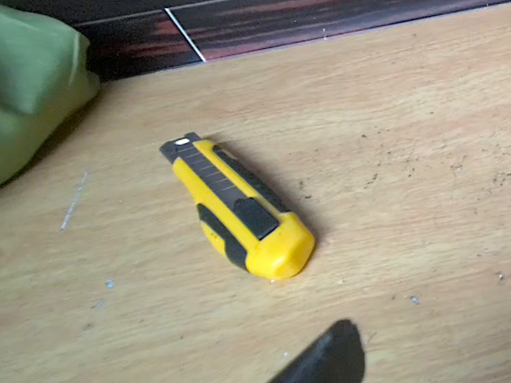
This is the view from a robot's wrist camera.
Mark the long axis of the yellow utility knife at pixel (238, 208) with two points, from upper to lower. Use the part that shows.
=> (180, 134) and (292, 277)
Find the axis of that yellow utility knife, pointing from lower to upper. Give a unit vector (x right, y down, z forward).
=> x=-0.38, y=-0.49, z=0.78
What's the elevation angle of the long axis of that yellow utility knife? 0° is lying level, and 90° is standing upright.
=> 2°
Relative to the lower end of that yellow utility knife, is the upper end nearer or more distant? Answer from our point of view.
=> more distant
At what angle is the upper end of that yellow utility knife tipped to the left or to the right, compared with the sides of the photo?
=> 38° to the left
